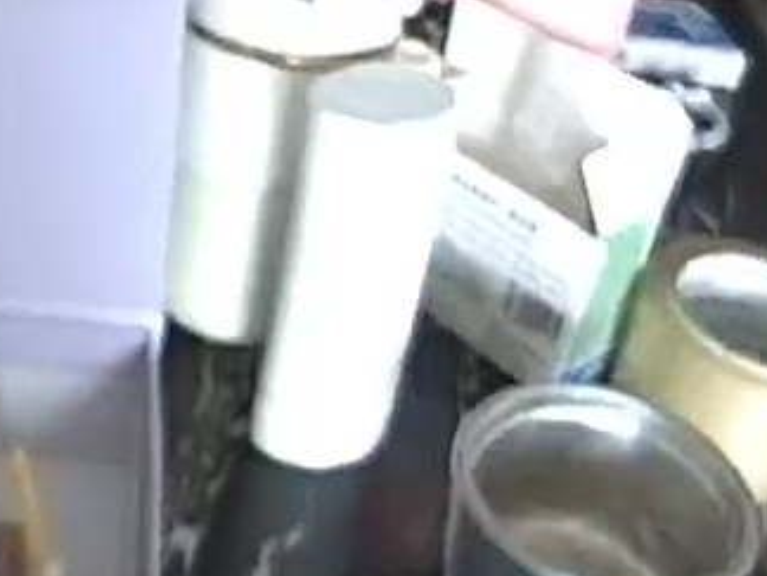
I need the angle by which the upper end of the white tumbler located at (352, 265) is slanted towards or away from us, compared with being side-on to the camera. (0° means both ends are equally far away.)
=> towards us by 31 deg
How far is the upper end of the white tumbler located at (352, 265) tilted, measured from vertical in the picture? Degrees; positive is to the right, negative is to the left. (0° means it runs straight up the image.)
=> 11
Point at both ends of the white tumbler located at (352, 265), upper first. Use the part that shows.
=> (389, 58) and (310, 471)
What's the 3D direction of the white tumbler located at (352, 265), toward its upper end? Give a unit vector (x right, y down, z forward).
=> (0.18, -0.84, -0.52)
